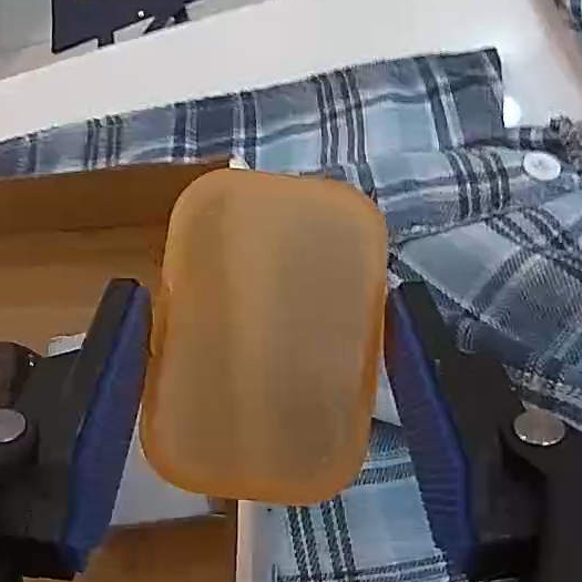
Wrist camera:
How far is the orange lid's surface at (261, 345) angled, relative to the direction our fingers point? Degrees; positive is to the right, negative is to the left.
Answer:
0
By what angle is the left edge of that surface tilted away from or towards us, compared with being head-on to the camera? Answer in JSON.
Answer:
{"direction": "none", "degrees": 0}
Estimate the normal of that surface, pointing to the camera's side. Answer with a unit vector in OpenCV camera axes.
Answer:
[0.05, 0.06, -1.00]
